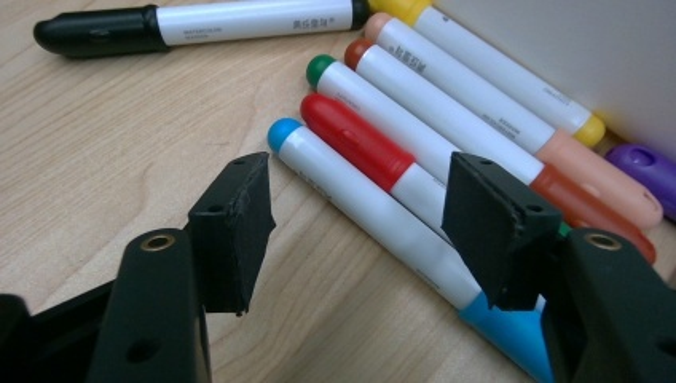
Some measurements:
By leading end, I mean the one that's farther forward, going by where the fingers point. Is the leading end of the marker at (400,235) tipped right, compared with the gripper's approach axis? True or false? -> false
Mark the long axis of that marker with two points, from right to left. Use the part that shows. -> (557,373) and (273,124)
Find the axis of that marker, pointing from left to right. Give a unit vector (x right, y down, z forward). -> [0.73, 0.64, -0.24]
